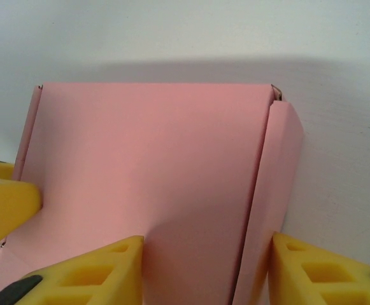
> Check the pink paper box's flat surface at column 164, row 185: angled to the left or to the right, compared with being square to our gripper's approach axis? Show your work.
Normal (right, down, forward): (-0.54, -0.13, -0.83)
Fingers: (0.07, -0.44, 0.89)
Result: To the left
